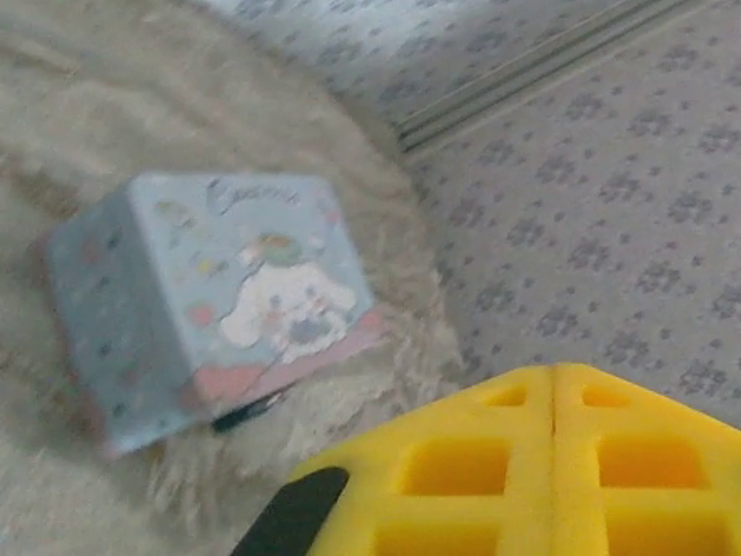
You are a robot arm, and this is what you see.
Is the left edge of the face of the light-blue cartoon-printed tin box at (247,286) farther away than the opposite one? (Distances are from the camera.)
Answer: No.
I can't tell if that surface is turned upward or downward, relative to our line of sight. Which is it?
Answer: Up.
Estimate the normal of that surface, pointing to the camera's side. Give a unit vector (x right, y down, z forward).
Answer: x=0.78, y=-0.36, z=-0.51
